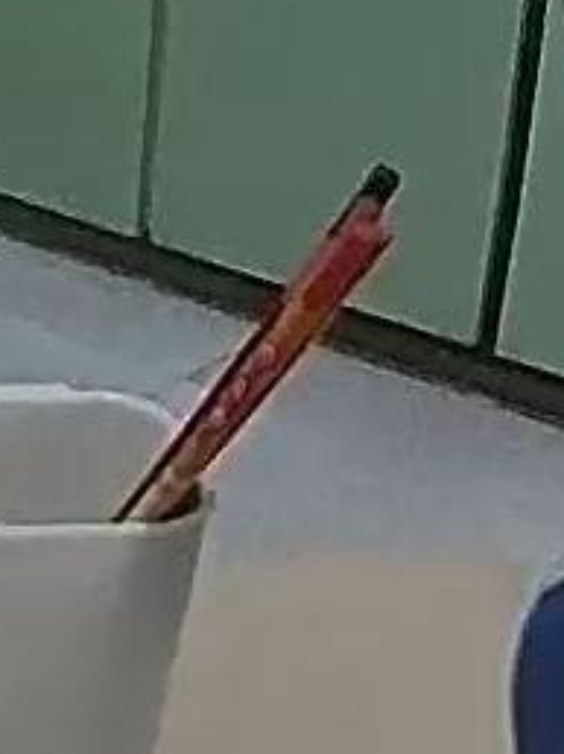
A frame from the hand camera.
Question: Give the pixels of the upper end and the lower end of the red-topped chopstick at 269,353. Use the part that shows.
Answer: 404,176 and 129,527

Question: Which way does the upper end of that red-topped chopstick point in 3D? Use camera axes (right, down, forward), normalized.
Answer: x=0.53, y=-0.65, z=-0.54

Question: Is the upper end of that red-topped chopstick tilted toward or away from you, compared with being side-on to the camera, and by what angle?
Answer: 33 degrees toward me

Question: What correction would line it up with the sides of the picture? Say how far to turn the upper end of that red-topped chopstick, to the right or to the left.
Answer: Turn it 38 degrees to the left

